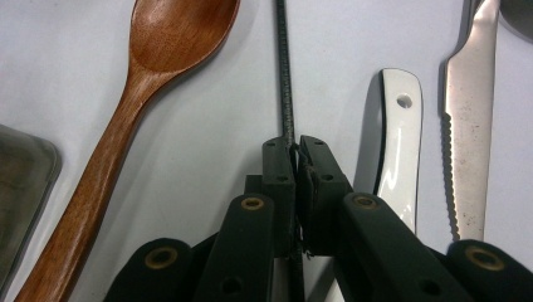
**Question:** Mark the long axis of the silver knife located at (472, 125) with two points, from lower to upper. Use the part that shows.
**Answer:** (466, 239) and (478, 2)

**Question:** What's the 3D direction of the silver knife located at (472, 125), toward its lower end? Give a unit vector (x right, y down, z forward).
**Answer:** x=-0.19, y=0.97, z=-0.18

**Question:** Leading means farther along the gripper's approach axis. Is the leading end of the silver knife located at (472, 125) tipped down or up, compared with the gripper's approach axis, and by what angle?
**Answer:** 62 deg up.

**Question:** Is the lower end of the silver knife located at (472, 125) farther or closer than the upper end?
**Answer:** Closer.

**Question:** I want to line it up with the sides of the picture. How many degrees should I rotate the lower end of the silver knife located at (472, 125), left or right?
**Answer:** Turn it 3 deg right.

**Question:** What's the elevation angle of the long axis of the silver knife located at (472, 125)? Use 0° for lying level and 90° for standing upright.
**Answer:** 1 deg.

